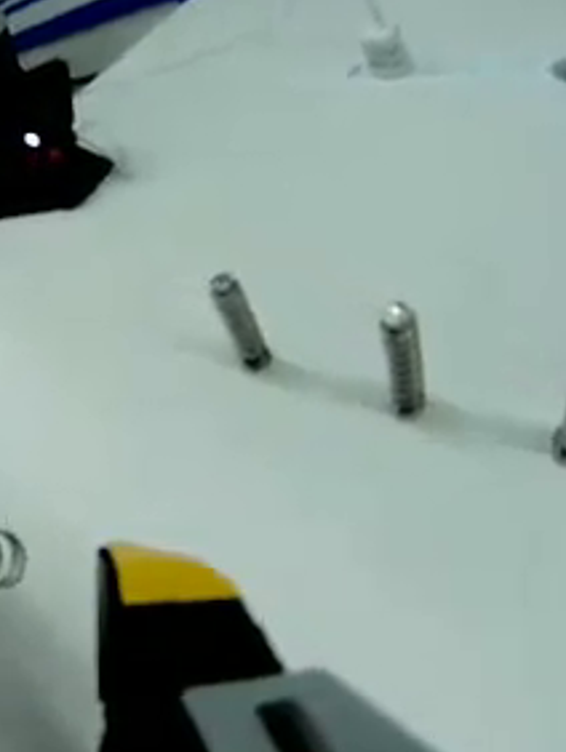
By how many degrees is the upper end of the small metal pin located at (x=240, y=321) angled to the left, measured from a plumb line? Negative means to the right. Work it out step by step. Ends: upper (x=217, y=274); lower (x=262, y=369)
Axis, lower to upper (right, down, forward): [-0.26, -0.61, -0.75]
Up: [-0.26, -0.61, -0.75]
Result: 0
